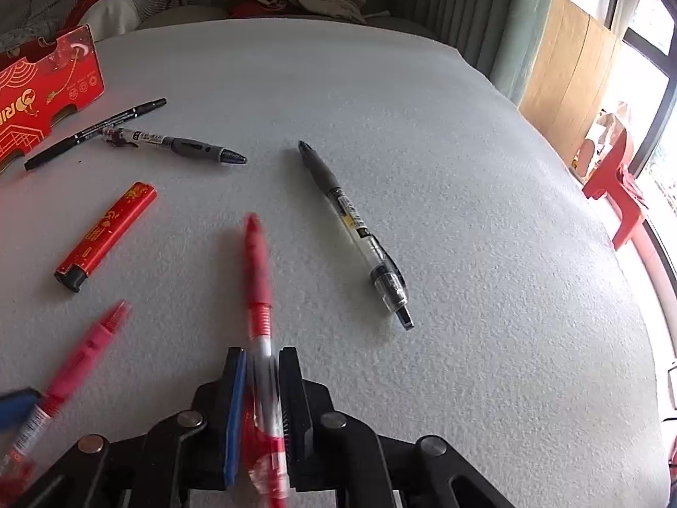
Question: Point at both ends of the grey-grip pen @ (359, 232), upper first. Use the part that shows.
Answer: (299, 142) and (412, 327)

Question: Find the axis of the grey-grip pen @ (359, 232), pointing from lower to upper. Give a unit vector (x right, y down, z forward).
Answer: [-0.41, -0.77, 0.49]

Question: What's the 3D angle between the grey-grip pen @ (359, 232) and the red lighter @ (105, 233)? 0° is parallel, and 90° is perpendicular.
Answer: 42 degrees

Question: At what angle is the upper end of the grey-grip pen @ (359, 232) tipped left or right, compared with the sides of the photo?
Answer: left by 31 degrees

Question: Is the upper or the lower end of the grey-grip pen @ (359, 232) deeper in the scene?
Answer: the upper end

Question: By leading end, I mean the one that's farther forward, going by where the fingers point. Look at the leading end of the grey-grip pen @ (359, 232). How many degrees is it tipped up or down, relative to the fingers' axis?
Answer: up by 42 degrees

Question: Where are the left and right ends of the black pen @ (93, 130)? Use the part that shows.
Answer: (25, 168) and (166, 100)

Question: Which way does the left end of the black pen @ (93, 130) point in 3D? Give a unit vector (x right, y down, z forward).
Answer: [-0.68, 0.47, -0.56]

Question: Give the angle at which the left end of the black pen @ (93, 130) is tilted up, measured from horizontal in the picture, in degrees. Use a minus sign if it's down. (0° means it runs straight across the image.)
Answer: -26

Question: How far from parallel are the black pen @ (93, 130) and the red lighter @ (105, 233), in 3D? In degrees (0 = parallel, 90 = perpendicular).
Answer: 28 degrees

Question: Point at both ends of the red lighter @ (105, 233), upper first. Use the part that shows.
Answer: (150, 184) and (63, 285)

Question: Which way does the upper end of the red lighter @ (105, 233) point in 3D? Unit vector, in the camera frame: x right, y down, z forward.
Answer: [0.28, -0.72, 0.64]

